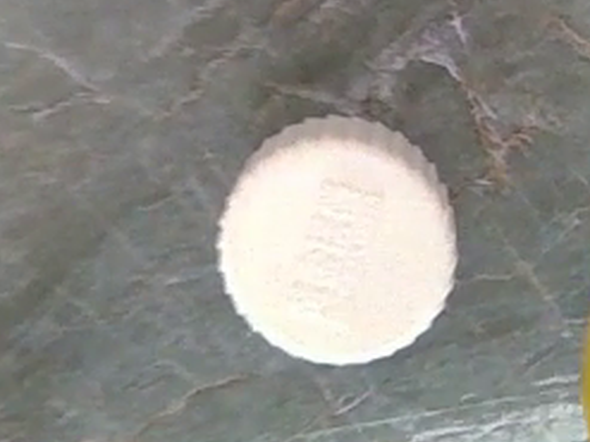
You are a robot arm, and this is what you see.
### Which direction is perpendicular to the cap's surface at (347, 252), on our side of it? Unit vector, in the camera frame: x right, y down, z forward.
[-0.13, 0.35, -0.93]

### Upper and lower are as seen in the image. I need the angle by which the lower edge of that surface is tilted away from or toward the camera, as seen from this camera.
22° away

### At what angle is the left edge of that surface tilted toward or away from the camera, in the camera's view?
5° away

